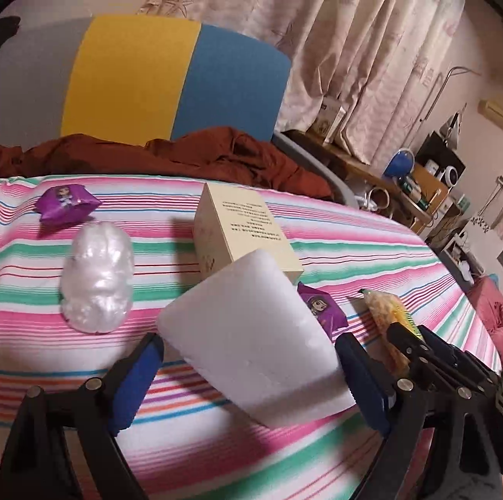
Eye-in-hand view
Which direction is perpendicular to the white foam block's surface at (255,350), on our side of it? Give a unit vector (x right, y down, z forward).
[-0.13, 0.23, -0.97]
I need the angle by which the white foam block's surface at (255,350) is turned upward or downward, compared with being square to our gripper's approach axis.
down by 3 degrees
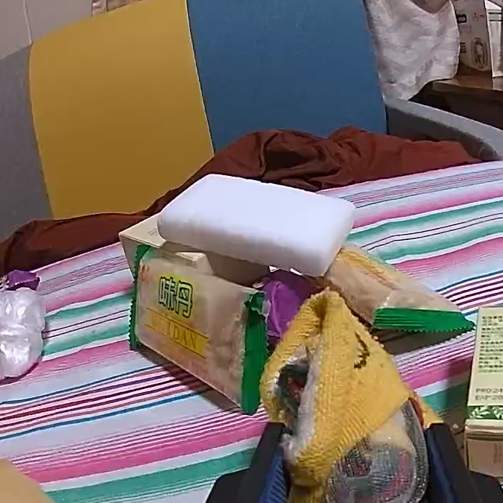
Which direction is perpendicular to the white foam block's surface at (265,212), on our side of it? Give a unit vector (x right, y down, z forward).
[-0.06, -0.80, -0.60]
